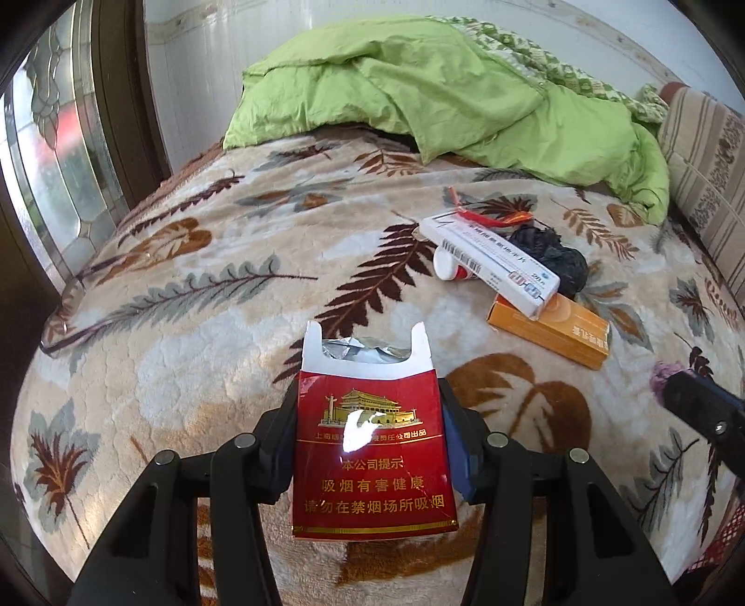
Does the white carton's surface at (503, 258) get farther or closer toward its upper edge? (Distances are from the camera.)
Farther.
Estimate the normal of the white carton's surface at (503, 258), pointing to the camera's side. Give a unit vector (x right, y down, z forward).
[0.08, -0.67, -0.74]
